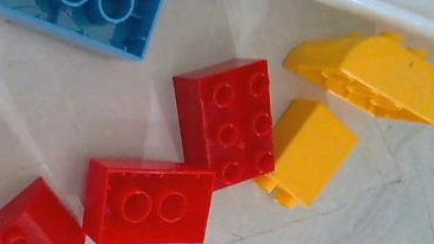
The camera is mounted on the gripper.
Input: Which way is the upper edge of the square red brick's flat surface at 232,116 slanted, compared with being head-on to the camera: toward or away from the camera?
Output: Toward.
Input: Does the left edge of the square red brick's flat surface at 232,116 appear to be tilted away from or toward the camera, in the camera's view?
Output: Toward.
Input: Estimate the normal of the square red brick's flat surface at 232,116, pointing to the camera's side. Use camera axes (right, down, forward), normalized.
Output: [0.54, 0.13, -0.83]
